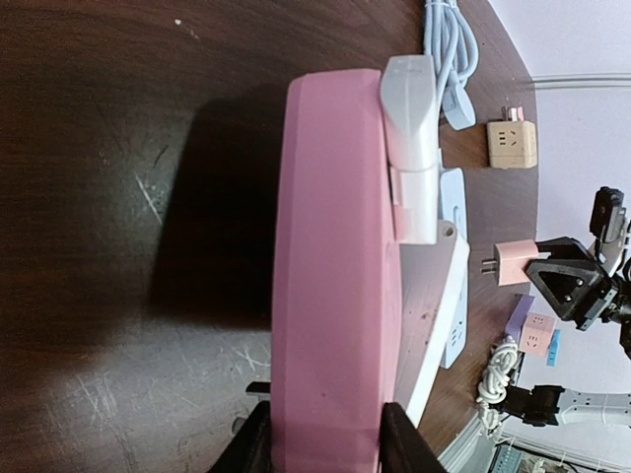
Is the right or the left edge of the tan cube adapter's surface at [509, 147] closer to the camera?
Right
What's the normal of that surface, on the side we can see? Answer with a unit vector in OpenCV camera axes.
(-0.71, 0.24, -0.67)
